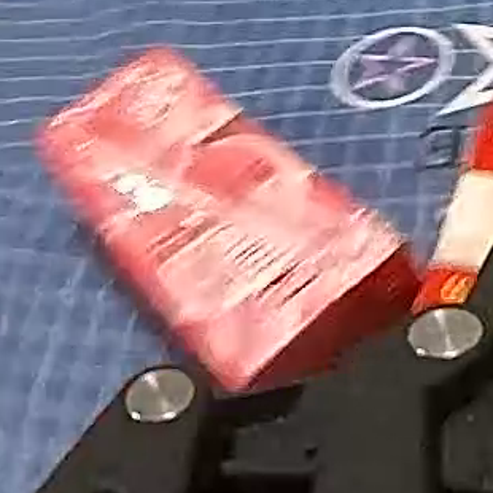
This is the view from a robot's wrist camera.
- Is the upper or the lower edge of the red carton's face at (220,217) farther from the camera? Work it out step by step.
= Normal (right, down, forward): [-0.38, -0.64, -0.67]
Result: the upper edge
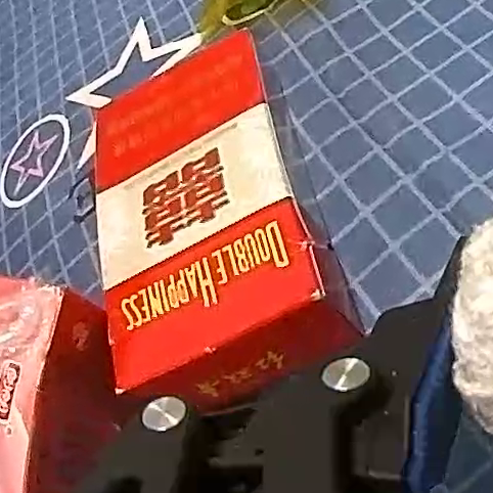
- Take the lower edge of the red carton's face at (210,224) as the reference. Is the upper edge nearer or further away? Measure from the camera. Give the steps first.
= Normal (right, down, forward): [-0.48, -0.46, -0.75]
Result: further away
